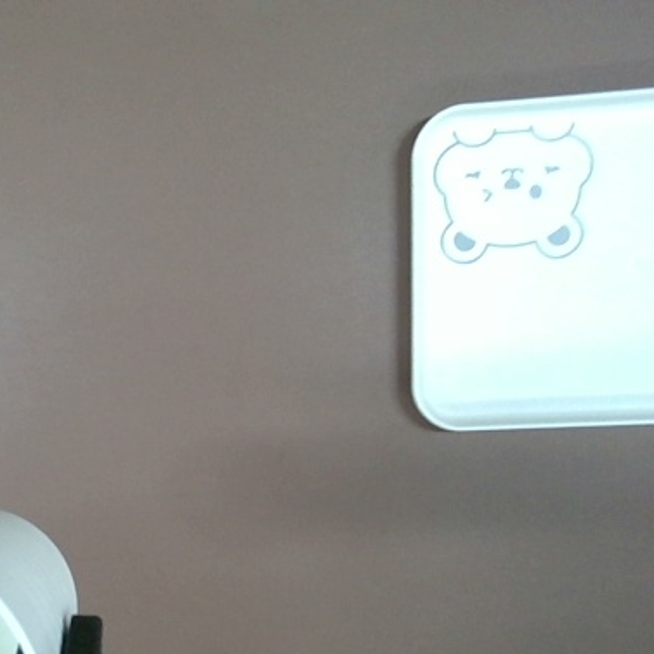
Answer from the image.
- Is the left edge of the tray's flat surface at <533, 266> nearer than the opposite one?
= Yes
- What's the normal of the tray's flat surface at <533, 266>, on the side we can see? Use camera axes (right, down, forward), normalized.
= (0.22, -0.03, -0.98)
